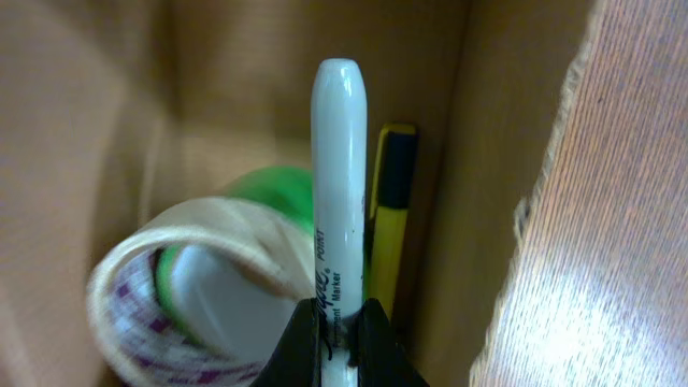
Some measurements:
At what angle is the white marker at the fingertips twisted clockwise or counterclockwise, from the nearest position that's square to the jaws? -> 0 degrees
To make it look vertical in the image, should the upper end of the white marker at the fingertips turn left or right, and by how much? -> Turn it left by 1 degree
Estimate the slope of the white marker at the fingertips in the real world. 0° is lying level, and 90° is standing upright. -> 4 degrees
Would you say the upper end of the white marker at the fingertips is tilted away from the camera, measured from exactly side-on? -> No
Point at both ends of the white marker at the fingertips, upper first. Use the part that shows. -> (x=340, y=59) and (x=336, y=386)
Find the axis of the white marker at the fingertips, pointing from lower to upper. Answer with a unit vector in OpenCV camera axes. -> [0.02, -0.95, -0.31]
